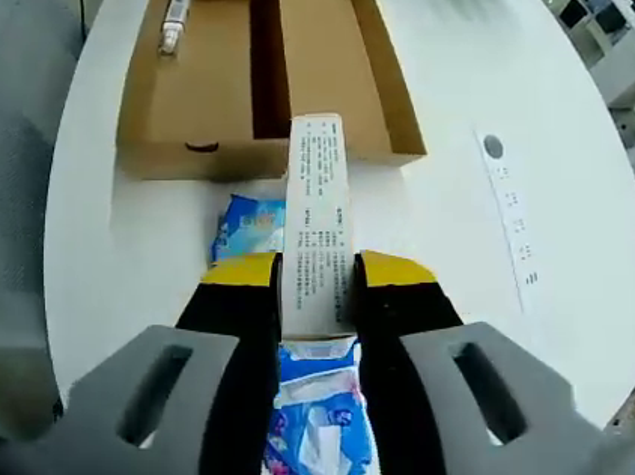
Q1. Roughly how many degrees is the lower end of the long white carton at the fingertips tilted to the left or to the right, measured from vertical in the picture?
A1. left by 2°

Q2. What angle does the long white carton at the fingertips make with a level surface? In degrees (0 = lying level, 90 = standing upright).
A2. 10°

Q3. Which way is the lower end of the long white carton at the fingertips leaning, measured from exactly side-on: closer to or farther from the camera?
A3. closer

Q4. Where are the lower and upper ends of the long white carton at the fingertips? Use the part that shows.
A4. x=314, y=339 and x=320, y=114

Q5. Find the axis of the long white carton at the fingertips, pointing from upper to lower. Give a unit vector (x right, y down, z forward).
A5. x=-0.02, y=0.94, z=-0.35

